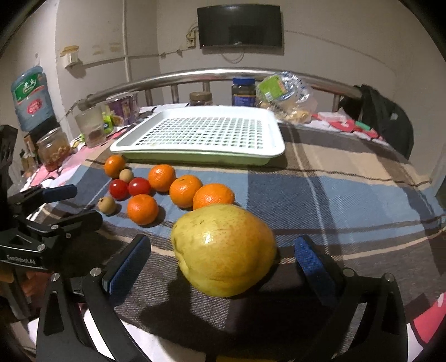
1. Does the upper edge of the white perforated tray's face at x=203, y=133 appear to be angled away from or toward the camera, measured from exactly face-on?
Away
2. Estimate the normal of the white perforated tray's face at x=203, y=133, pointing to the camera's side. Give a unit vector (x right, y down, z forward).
[-0.03, -0.79, -0.62]
